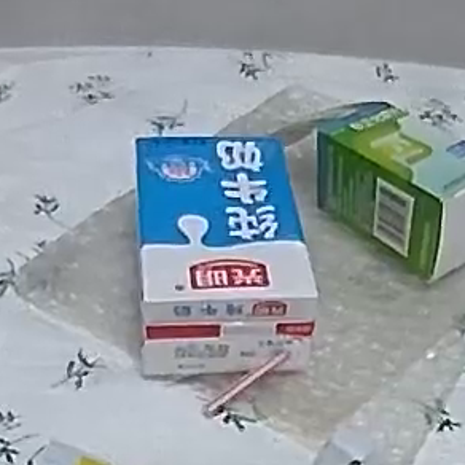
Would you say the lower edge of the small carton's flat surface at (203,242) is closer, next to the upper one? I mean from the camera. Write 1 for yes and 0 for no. 1
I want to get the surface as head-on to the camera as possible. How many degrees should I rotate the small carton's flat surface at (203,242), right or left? turn it left by 4°
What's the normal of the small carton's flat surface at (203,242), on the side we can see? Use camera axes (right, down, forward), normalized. (0.06, -0.78, -0.62)
